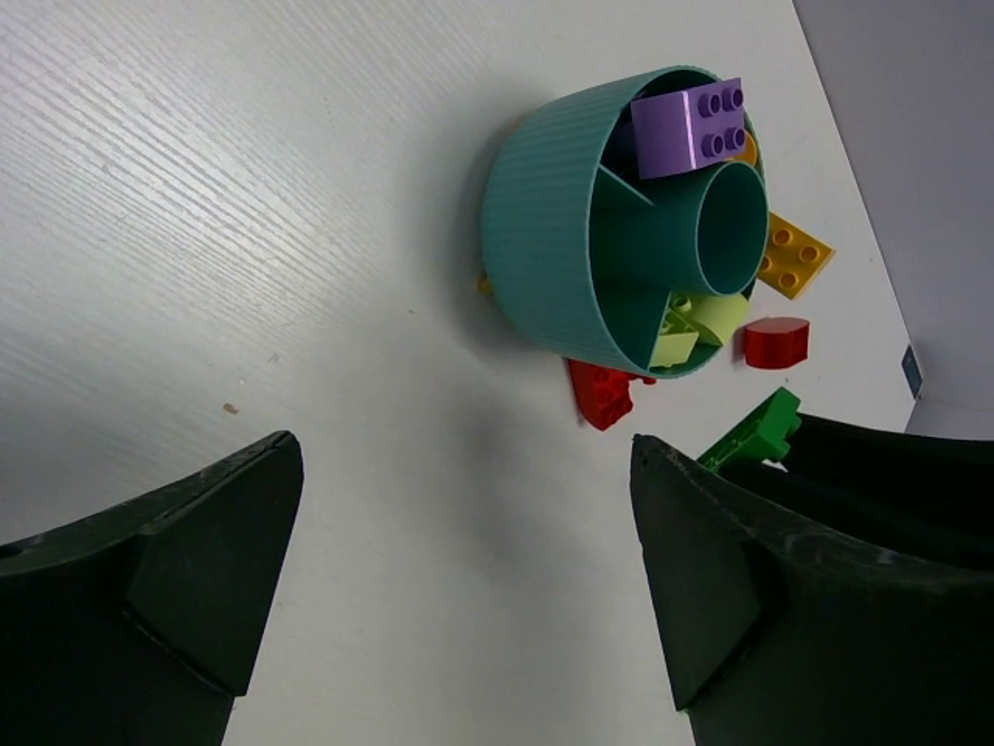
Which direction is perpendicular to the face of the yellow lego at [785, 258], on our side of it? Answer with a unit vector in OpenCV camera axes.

(-0.49, 0.07, -0.87)

